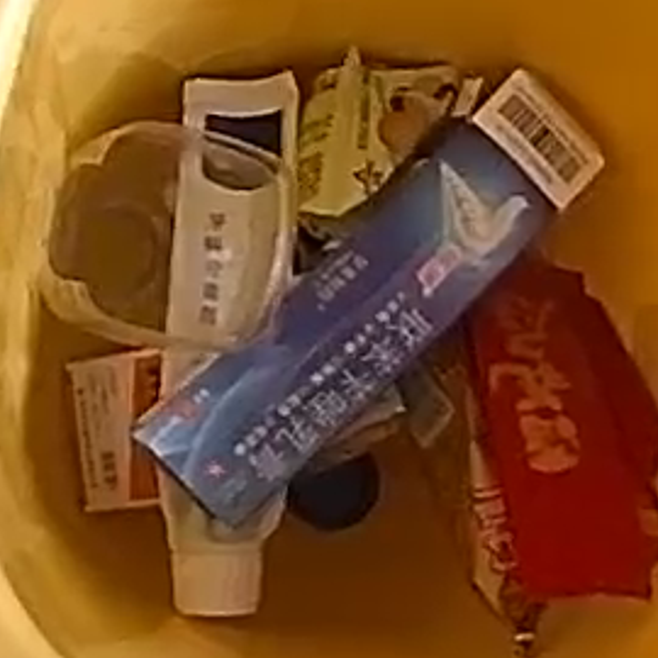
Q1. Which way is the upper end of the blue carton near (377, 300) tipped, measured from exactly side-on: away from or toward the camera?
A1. away

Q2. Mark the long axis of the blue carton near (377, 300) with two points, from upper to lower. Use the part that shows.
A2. (562, 104) and (184, 488)

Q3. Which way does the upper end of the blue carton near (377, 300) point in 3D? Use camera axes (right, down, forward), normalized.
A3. x=0.70, y=-0.70, z=0.12

